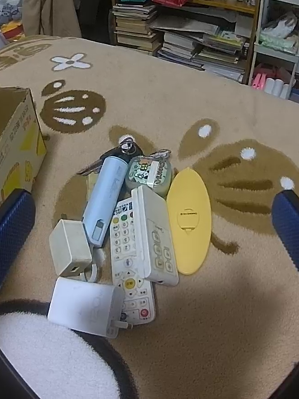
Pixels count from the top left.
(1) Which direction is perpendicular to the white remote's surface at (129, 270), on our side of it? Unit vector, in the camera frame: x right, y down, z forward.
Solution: x=-0.45, y=-0.45, z=-0.77
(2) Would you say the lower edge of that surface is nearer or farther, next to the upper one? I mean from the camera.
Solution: Nearer.
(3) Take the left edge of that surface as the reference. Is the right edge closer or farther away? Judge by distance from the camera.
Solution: Closer.
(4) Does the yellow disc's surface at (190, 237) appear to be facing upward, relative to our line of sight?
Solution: Yes.
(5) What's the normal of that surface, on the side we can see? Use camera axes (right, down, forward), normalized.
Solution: x=-0.01, y=-0.52, z=-0.85
